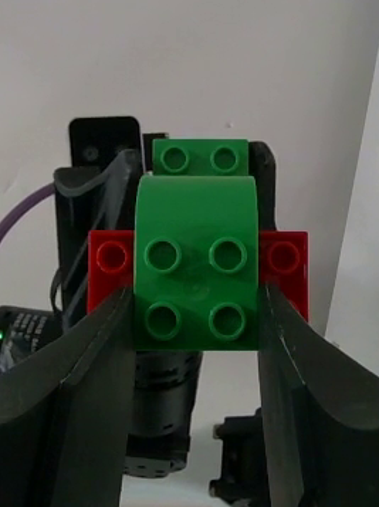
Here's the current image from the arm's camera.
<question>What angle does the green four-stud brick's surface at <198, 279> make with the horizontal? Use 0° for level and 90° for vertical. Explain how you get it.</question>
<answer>Normal (right, down, forward): [-0.05, -0.11, -0.99]
Up: [-0.98, -0.16, -0.06]
Result: 83 deg</answer>
